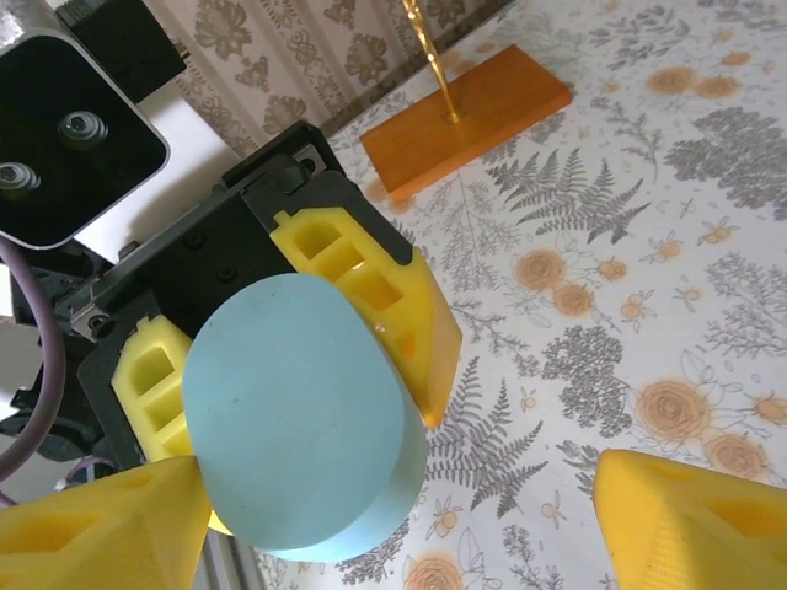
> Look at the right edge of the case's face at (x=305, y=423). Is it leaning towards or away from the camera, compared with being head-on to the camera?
towards
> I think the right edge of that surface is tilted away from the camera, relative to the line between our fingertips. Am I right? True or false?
false
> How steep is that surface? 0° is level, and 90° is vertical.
15 degrees
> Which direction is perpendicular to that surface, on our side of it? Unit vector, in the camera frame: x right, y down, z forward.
[-0.25, -0.35, -0.90]
